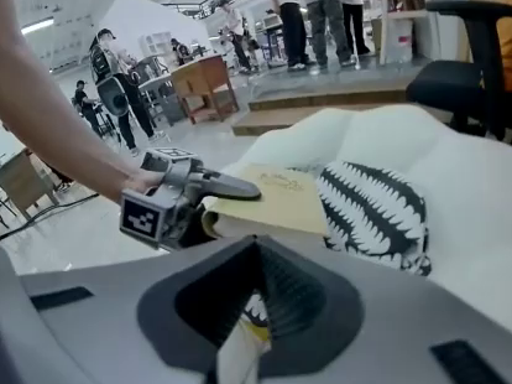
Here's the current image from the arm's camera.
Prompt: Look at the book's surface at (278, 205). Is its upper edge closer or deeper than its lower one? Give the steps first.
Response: Normal (right, down, forward): (0.16, -0.88, -0.45)
Result: deeper

